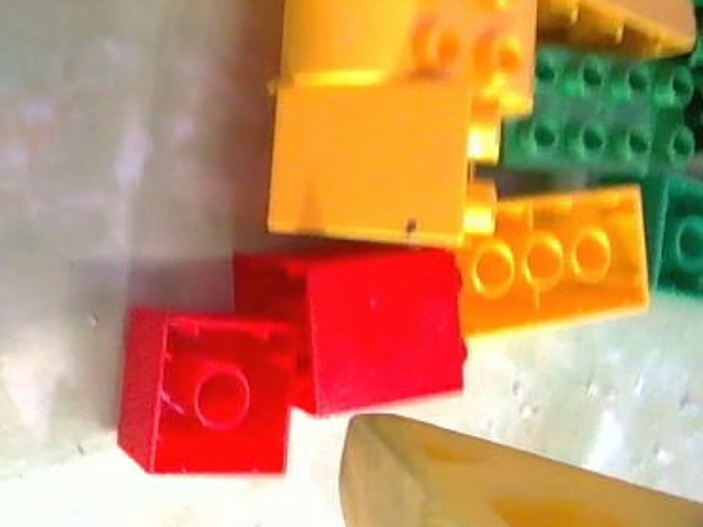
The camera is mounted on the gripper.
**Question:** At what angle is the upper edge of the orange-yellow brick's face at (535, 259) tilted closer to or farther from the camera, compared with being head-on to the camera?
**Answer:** Closer by 5°.

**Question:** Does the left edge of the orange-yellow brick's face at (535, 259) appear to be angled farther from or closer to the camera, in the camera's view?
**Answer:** Closer.

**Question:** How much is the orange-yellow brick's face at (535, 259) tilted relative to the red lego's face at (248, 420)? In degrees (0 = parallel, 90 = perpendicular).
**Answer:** 4°.

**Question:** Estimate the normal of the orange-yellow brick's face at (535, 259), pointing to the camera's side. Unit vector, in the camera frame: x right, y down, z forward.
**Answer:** [0.58, 0.07, -0.81]

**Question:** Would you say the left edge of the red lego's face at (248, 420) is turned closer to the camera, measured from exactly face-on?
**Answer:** Yes.

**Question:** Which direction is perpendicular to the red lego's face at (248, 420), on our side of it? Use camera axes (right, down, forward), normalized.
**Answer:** [0.56, 0.01, -0.83]

